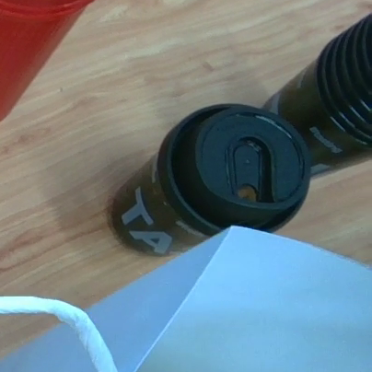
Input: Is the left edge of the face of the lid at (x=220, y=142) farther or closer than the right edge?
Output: Closer
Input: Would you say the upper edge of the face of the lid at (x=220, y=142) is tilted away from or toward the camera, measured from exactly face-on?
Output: Away from the camera
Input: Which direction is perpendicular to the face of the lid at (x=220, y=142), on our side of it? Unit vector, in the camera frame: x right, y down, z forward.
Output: [0.55, -0.34, -0.76]
